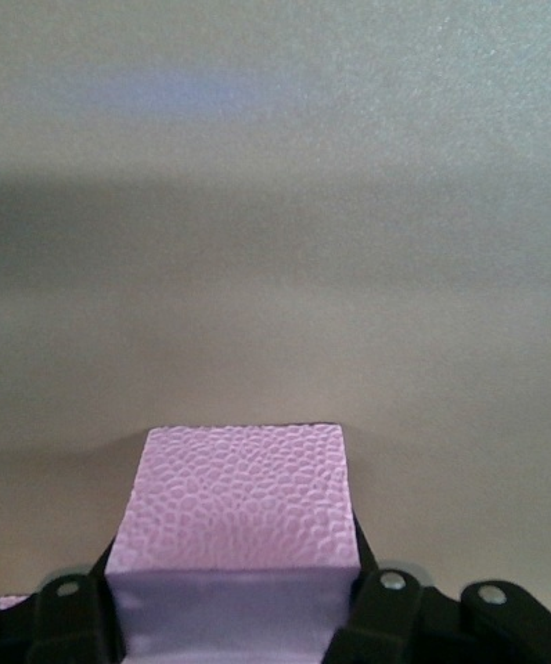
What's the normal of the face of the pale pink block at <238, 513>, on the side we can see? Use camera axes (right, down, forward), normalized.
x=0.00, y=-0.91, z=-0.40

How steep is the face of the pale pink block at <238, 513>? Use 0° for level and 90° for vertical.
86 degrees

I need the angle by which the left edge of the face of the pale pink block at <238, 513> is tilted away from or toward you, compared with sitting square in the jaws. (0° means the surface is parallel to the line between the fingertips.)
1 degree toward me

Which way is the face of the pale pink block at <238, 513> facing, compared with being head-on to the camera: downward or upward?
upward

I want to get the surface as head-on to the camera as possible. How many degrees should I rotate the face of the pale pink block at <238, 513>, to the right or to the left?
turn it 3 degrees to the right

